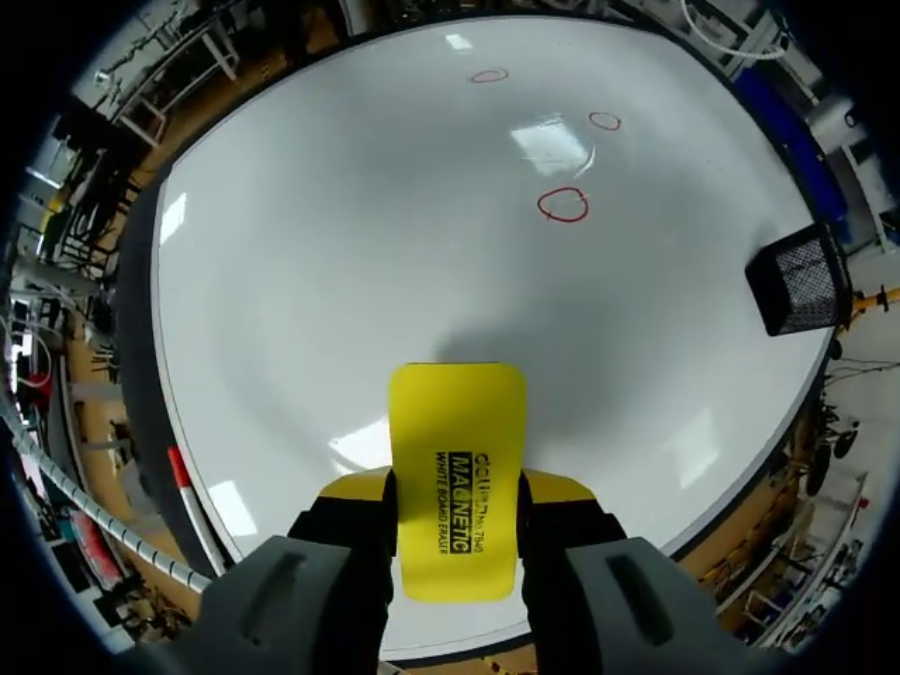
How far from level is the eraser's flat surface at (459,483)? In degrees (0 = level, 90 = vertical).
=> 2 degrees
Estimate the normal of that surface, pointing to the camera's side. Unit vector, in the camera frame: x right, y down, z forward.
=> [-0.01, -0.11, -0.99]
